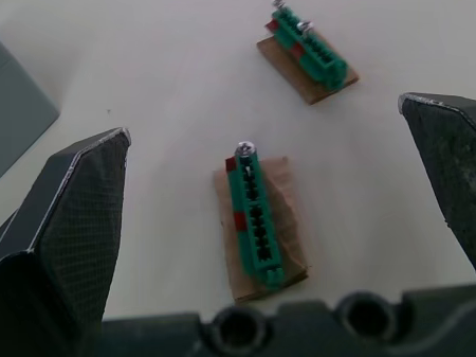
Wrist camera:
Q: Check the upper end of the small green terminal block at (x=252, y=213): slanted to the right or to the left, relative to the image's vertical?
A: To the left
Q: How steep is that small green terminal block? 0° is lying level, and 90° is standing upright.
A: 2°
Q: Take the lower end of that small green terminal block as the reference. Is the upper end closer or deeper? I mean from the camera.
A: Deeper
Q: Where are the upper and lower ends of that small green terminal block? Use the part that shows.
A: (x=239, y=142) and (x=267, y=290)
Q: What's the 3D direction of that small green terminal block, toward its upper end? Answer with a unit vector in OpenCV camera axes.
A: [-0.15, -0.85, 0.50]
